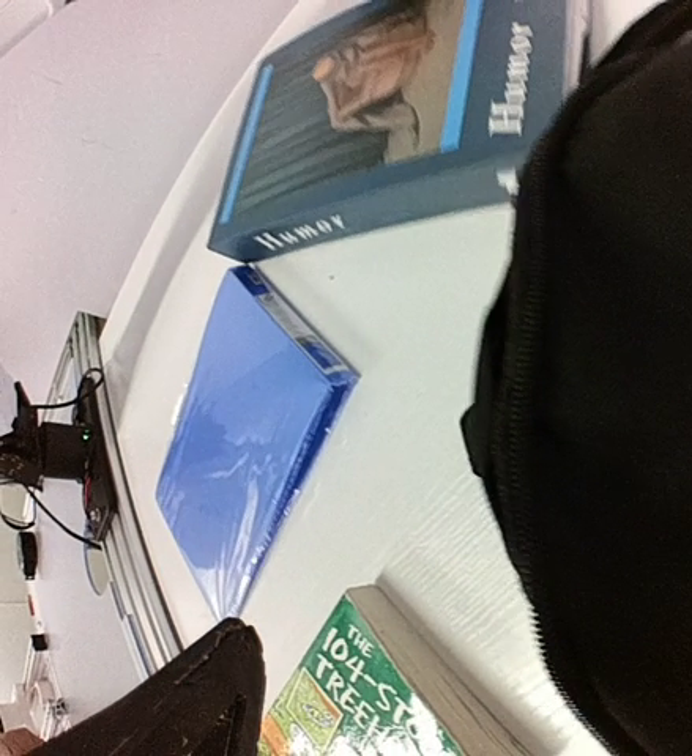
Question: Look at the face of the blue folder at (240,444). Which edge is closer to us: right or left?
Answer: Right

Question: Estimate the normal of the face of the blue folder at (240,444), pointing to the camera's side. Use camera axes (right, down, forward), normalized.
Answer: (-0.74, -0.10, -0.66)

